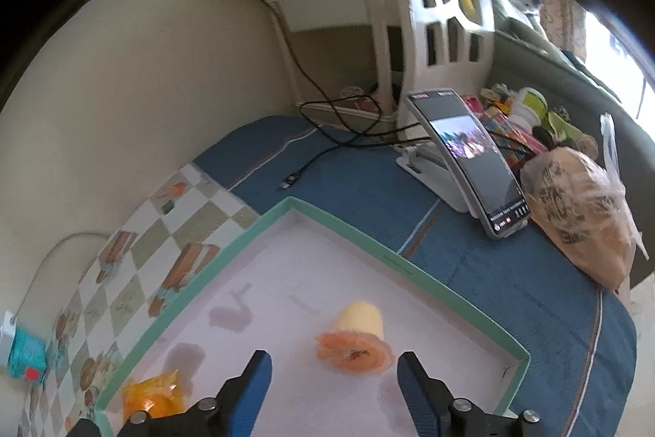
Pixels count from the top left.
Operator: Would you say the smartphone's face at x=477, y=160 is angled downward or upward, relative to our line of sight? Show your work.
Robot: Normal (right, down, forward): (0.07, -0.29, -0.95)
Result: Up
